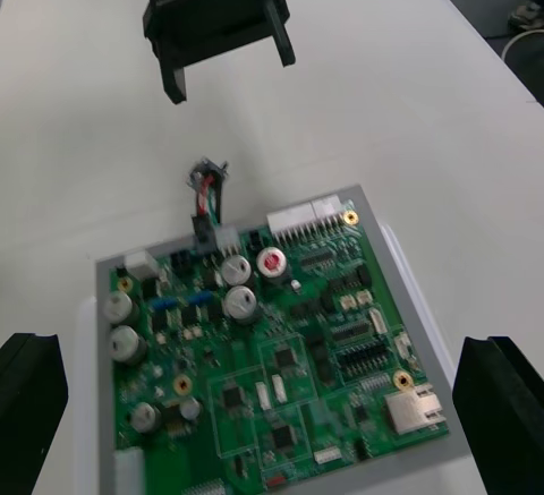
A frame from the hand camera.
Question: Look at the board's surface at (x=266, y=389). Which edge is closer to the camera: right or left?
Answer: right

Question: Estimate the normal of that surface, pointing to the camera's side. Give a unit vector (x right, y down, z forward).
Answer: x=-0.15, y=-0.34, z=-0.93

